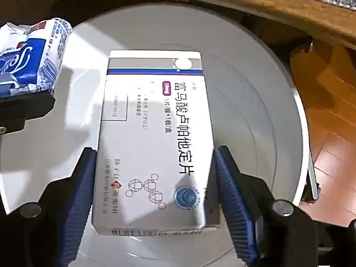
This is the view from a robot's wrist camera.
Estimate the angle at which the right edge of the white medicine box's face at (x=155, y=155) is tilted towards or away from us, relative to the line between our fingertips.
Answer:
0 degrees
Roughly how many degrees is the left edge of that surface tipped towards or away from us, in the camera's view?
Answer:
0 degrees
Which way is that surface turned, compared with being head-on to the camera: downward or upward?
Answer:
up
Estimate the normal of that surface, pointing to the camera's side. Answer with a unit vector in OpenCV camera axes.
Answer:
(0.07, -0.47, -0.88)
